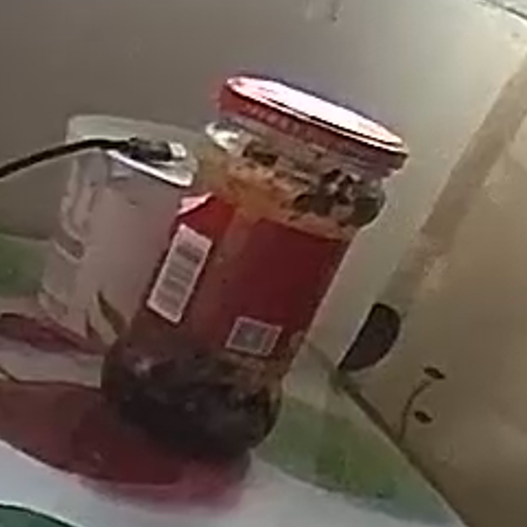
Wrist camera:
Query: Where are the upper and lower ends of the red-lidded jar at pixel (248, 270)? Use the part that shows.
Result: (326, 100) and (173, 445)
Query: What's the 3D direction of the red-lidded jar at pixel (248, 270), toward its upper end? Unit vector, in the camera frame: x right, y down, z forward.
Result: (0.37, -0.90, -0.22)
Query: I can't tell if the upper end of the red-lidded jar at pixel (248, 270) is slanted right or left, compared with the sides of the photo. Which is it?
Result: Right
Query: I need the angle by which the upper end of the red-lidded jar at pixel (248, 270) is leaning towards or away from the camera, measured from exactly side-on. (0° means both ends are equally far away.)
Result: 13° towards the camera
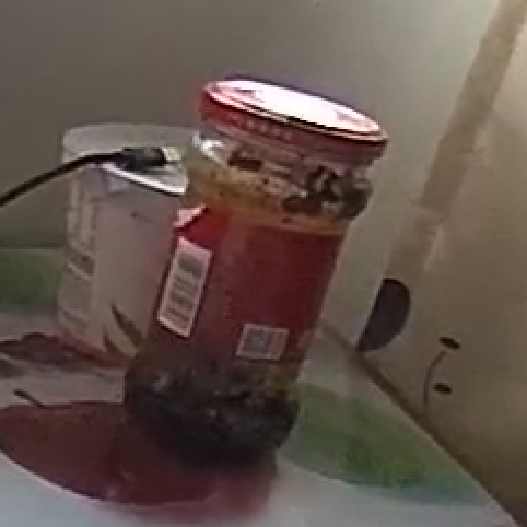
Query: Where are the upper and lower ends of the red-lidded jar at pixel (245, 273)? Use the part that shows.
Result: (294, 89) and (198, 459)
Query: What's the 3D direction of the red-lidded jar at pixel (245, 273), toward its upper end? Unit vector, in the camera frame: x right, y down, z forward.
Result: (0.23, -0.93, -0.28)
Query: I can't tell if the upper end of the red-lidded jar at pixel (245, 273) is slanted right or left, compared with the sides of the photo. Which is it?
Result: Right
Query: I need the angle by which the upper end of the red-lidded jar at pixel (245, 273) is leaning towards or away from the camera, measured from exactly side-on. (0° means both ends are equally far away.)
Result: 17° towards the camera
